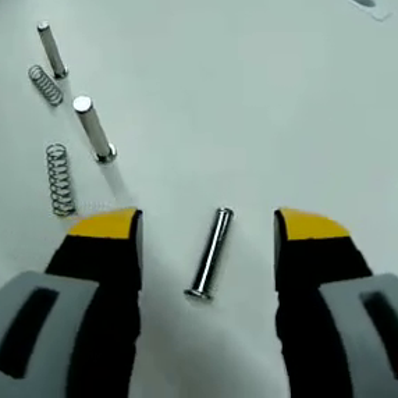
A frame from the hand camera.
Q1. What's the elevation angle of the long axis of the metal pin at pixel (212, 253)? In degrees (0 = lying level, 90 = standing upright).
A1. 6 degrees

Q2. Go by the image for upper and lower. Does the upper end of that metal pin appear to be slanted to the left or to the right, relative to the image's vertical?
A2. right

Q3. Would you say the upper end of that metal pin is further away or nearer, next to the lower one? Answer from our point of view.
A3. further away

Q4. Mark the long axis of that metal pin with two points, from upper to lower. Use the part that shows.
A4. (225, 207) and (197, 298)

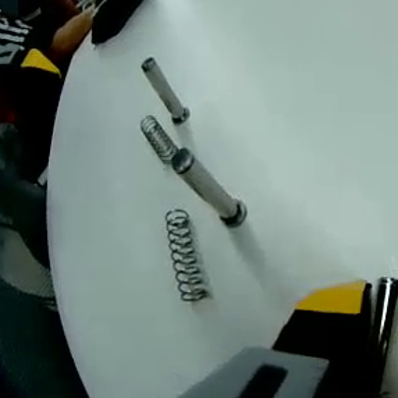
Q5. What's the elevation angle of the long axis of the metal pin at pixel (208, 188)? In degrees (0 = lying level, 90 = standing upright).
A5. 89 degrees

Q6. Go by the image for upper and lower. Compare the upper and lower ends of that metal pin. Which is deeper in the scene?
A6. lower

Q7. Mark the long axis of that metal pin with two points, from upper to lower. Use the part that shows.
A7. (176, 153) and (243, 221)

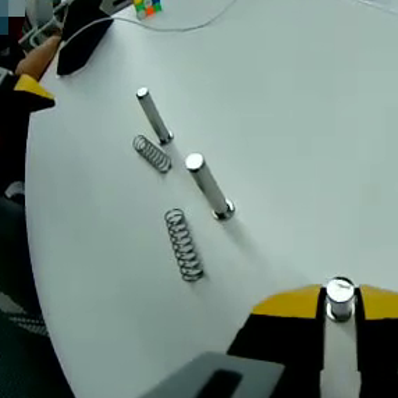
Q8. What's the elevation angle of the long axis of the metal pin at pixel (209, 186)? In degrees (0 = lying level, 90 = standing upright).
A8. 90 degrees

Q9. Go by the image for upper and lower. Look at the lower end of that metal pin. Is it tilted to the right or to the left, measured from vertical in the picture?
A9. right

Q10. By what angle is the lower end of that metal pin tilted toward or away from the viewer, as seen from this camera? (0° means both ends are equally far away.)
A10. away by 51 degrees

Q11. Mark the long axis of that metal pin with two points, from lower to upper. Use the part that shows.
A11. (228, 218) and (190, 154)

